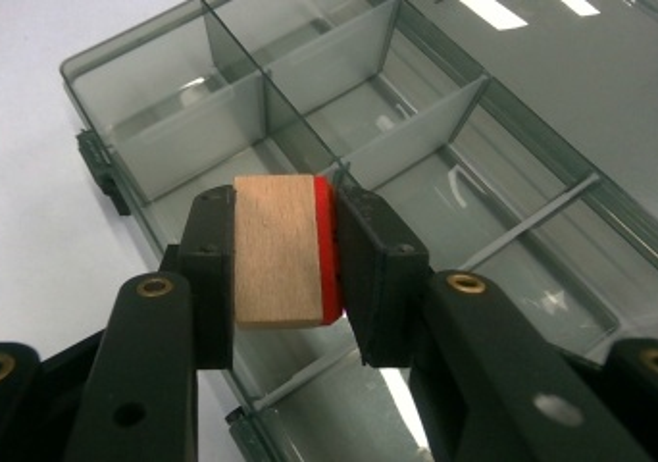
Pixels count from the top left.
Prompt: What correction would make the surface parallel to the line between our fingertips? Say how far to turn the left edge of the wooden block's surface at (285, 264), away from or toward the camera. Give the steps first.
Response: Normal (right, down, forward): [0.17, -0.28, -0.95]
Line between the fingertips: [0.98, 0.01, 0.18]
Result: 0°.

